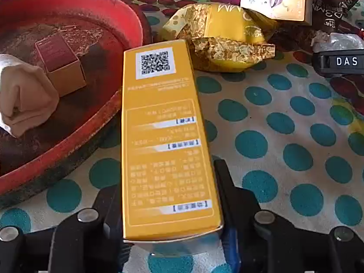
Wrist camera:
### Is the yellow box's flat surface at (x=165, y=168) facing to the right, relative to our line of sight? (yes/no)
No

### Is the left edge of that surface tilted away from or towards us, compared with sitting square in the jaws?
Away

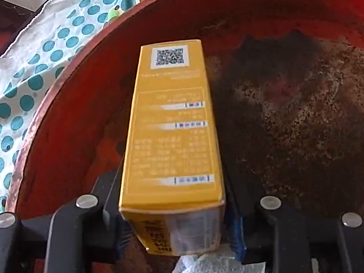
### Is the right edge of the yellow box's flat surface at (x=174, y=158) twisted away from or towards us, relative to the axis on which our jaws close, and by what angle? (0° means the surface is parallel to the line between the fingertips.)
Towards by 7°

